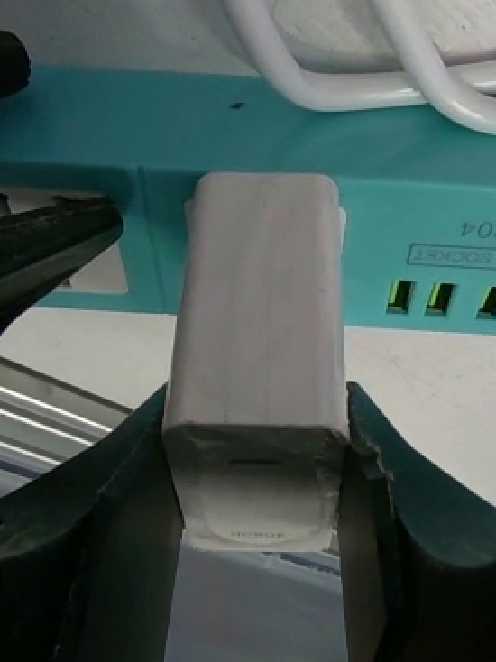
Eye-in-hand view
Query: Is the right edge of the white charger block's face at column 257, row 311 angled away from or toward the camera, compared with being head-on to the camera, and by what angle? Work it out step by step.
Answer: Normal (right, down, forward): [-0.07, -0.54, -0.84]
Result: toward by 4°
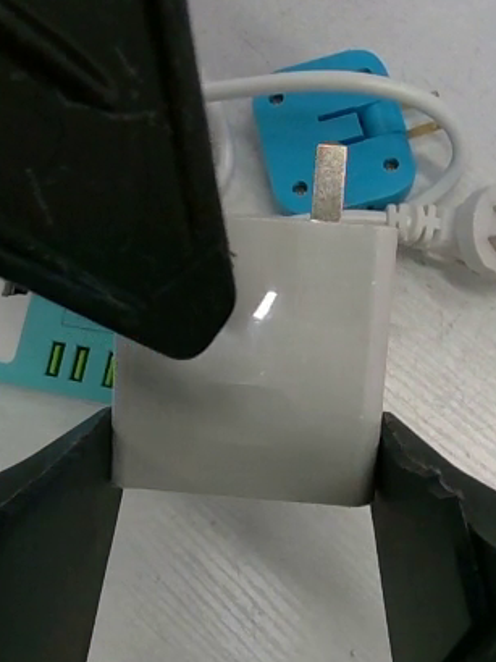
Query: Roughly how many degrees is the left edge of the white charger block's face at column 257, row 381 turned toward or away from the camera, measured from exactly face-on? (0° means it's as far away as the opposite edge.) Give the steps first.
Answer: Normal (right, down, forward): [-0.09, 0.09, -0.99]
Result: away by 4°
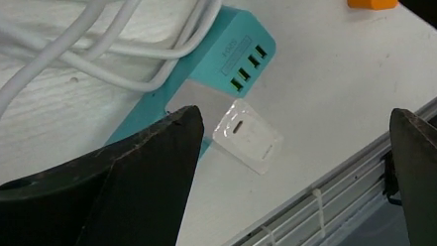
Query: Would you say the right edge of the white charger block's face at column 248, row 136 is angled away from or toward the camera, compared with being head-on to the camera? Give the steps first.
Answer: Normal (right, down, forward): [0.55, 0.28, -0.79]
Result: away
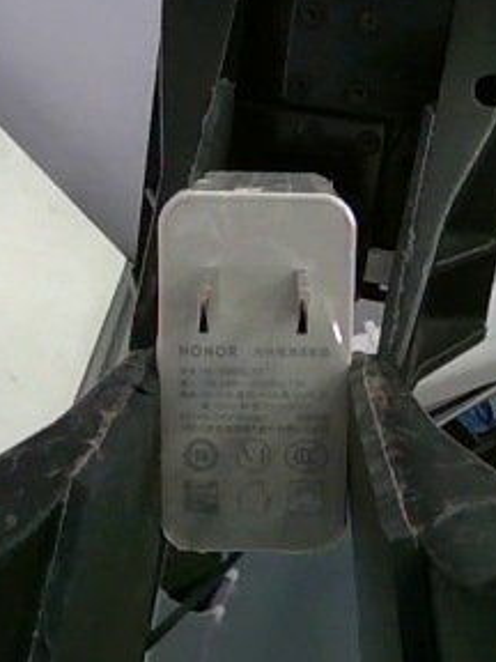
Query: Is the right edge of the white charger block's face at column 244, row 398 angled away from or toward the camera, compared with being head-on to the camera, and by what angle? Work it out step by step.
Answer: Normal (right, down, forward): [0.00, 0.15, -0.99]
Result: 0°
